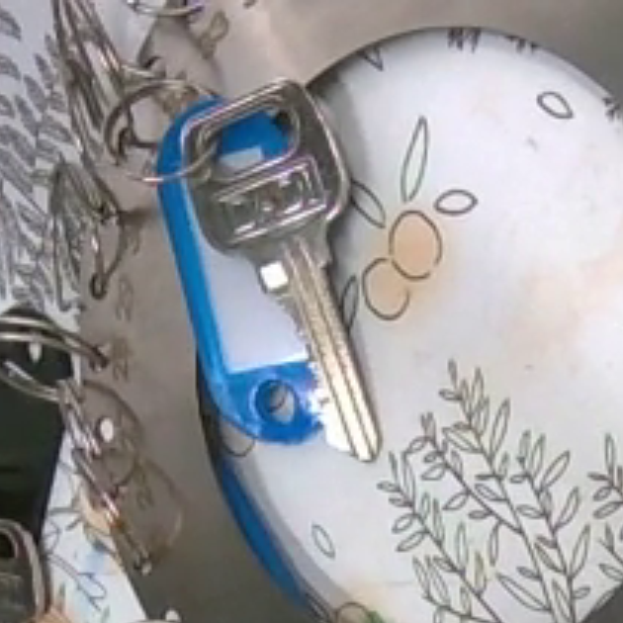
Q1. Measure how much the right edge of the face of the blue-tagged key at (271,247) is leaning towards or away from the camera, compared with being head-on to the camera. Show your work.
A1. Normal (right, down, forward): (-0.48, -0.03, -0.88)
Result: Towards by 30 degrees.

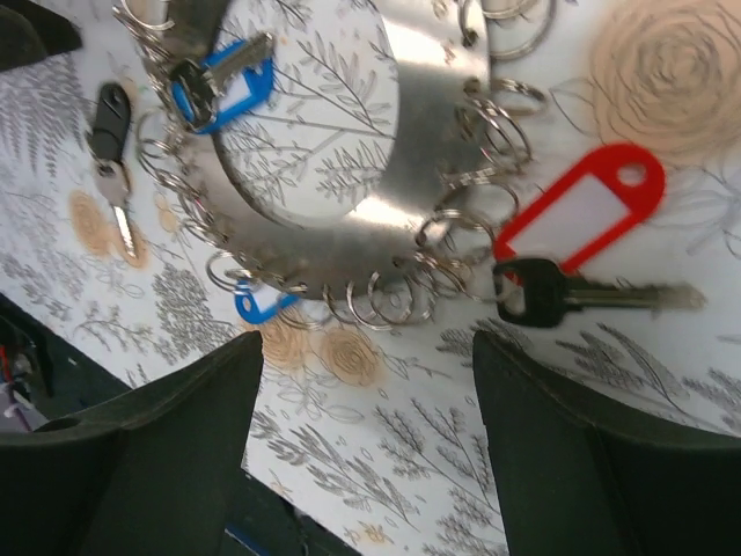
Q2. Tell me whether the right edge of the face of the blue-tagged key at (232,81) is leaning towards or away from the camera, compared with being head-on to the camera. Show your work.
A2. Normal (right, down, forward): (-0.44, 0.27, -0.85)
Result: Towards.

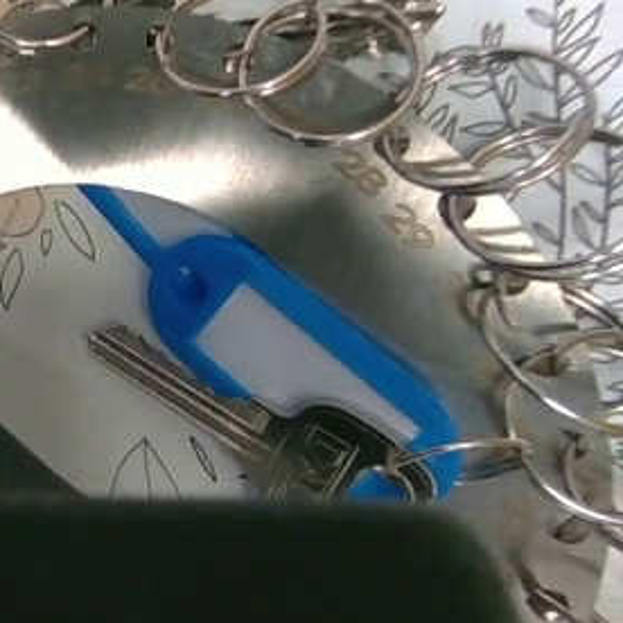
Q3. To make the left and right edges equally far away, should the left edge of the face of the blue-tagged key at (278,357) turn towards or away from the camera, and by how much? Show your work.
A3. Normal (right, down, forward): (-0.24, 0.36, -0.90)
Result: Turn it towards the camera by 18 degrees.

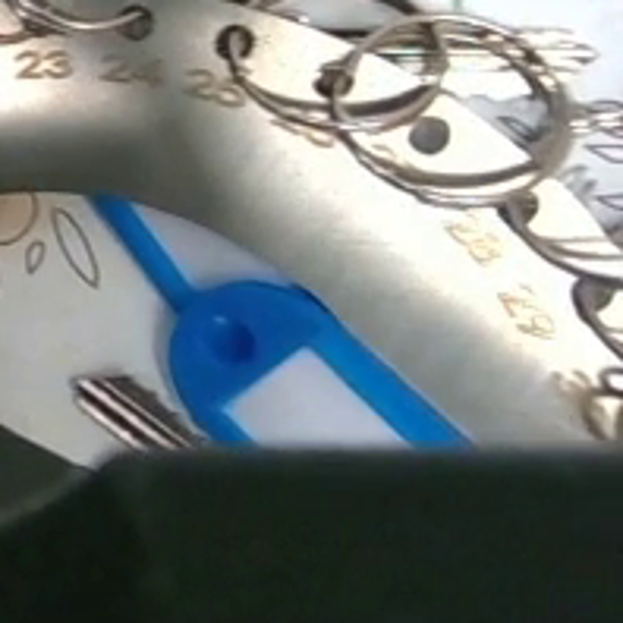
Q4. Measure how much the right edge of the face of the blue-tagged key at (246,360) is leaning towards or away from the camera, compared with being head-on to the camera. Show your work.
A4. Normal (right, down, forward): (-0.16, 0.10, -0.98)
Result: Towards by 12 degrees.

